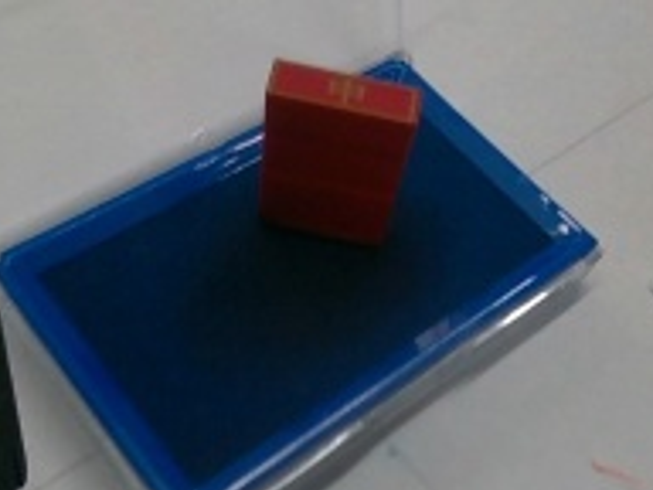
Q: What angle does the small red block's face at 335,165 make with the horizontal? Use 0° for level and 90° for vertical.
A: 89 degrees.
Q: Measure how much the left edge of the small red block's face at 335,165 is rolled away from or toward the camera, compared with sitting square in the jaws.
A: Away by 8 degrees.
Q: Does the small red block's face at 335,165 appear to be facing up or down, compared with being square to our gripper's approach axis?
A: Down.
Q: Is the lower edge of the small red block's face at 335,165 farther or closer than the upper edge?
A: Farther.
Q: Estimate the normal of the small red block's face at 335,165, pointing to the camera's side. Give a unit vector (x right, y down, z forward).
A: x=-0.14, y=0.76, z=-0.64
